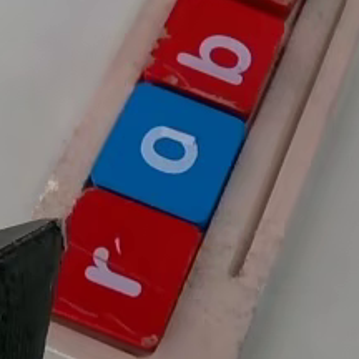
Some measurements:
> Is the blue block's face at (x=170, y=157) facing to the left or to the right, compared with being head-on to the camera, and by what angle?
1 degree right
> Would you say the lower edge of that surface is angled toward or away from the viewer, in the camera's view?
Toward
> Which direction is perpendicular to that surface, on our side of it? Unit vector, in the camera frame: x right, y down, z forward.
(0.03, -0.39, -0.92)
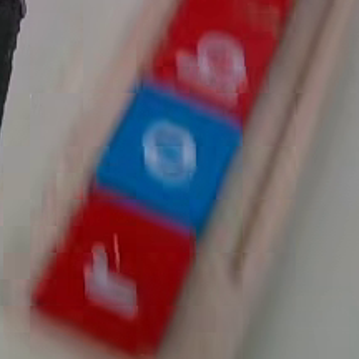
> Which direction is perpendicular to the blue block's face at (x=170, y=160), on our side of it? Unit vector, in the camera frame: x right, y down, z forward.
(0.07, -0.27, -0.96)
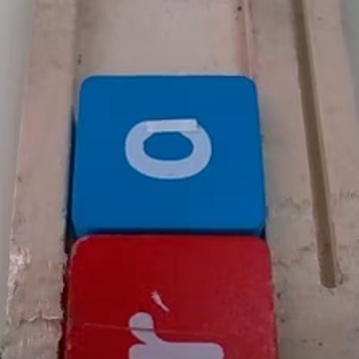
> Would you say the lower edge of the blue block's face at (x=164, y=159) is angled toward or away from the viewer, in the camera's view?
Toward
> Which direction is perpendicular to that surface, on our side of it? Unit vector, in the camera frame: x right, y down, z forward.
(0.01, -0.55, -0.83)
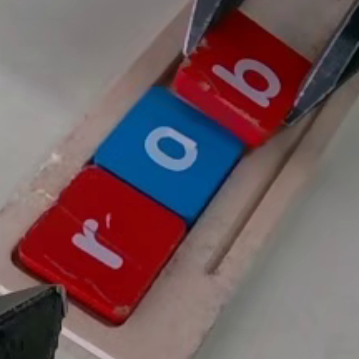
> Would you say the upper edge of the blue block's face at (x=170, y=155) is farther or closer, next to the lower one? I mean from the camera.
Farther
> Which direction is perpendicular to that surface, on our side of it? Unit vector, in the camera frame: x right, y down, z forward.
(0.20, -0.49, -0.85)
